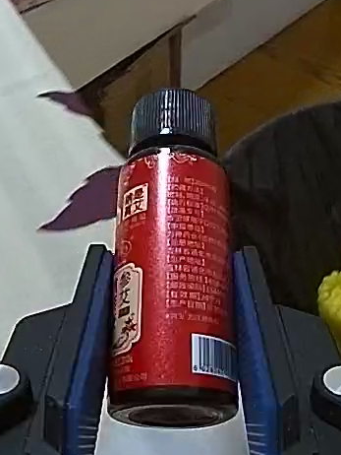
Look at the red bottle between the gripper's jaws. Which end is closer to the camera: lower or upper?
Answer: the lower end
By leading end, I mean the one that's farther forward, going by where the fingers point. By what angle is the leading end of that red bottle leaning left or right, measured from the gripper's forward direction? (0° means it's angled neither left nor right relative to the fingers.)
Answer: 1 degree right
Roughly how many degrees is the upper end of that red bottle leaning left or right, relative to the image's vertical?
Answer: 1 degree right
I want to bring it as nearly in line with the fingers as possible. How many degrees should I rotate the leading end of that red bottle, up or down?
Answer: turn it 32 degrees down
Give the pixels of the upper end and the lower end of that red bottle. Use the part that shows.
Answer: <176, 90> and <171, 426>
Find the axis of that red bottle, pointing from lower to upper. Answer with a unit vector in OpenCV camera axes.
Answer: [0.02, -0.84, 0.53]
